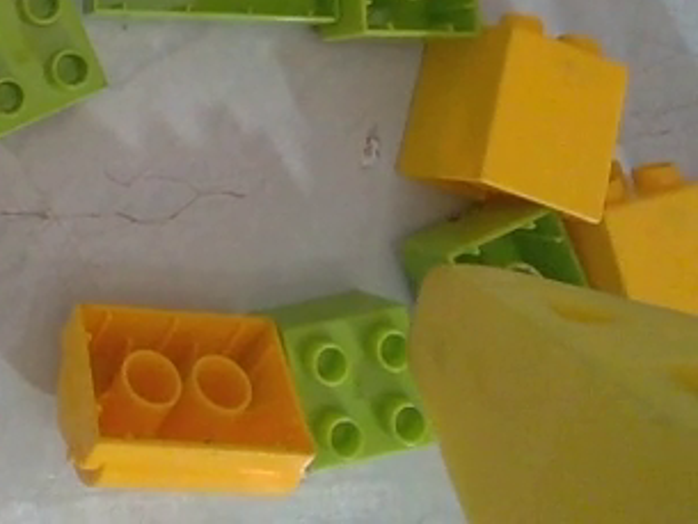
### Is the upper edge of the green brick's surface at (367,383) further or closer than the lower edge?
Closer

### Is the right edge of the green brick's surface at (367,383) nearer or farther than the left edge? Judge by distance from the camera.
Farther

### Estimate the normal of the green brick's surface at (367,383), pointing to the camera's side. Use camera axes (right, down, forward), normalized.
(0.43, 0.12, -0.89)

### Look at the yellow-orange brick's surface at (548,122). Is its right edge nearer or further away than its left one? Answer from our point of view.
Further away

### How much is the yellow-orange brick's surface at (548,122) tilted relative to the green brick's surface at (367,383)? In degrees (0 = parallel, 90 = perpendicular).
5 deg

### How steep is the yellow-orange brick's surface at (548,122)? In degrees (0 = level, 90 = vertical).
0 deg

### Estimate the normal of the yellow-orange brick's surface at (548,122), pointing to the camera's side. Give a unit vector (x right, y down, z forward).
(0.51, 0.12, -0.85)

